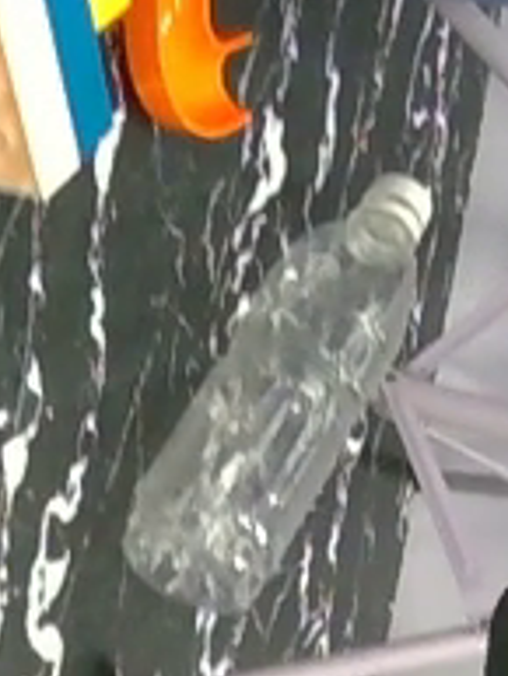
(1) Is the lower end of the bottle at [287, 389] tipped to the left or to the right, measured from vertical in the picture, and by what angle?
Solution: Left by 30°
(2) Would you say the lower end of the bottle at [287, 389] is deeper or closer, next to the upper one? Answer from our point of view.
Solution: Closer
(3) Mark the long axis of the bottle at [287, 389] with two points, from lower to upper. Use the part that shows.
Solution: [168, 595] and [410, 177]
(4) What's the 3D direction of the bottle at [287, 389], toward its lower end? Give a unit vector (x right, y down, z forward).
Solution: (-0.44, 0.72, -0.54)
